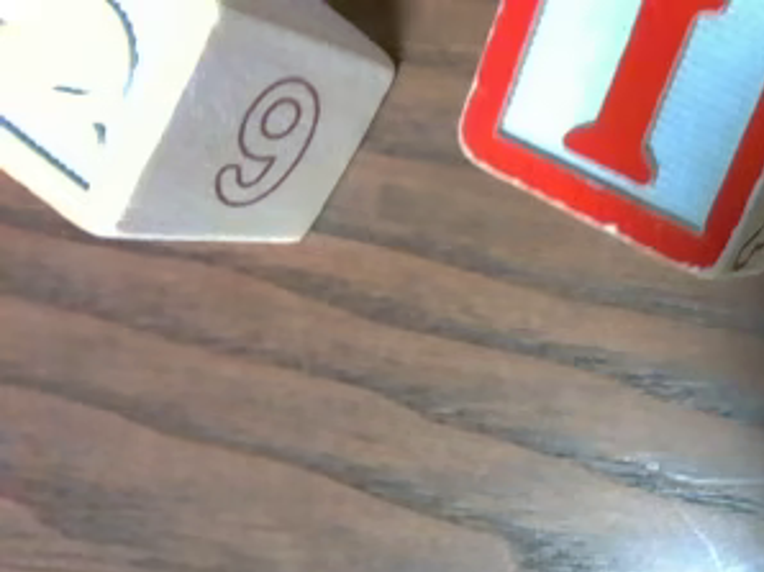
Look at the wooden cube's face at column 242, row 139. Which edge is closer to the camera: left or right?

Left

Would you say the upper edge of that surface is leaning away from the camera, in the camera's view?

No

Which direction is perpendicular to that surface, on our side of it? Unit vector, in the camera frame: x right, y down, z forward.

[0.68, 0.60, -0.42]

